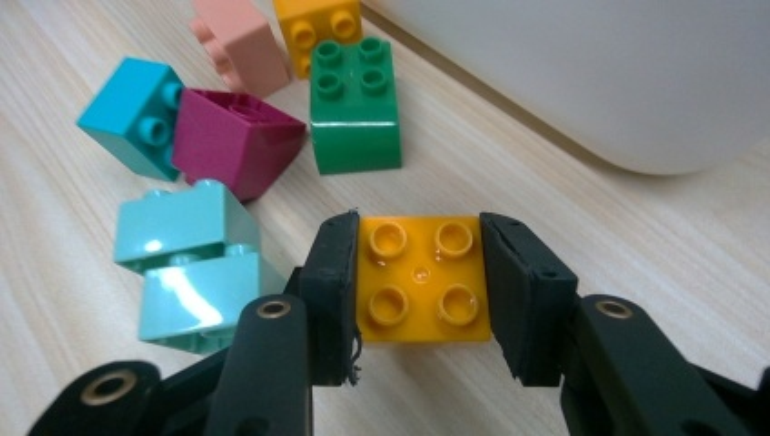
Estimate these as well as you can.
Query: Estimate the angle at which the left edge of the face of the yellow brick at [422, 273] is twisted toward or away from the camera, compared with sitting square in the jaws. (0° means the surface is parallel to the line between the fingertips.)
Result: Away by 2 deg
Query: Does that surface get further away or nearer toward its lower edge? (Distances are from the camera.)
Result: Nearer
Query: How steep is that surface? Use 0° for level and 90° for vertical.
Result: 5 deg
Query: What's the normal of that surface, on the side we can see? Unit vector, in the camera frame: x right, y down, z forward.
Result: [-0.03, -0.35, -0.94]
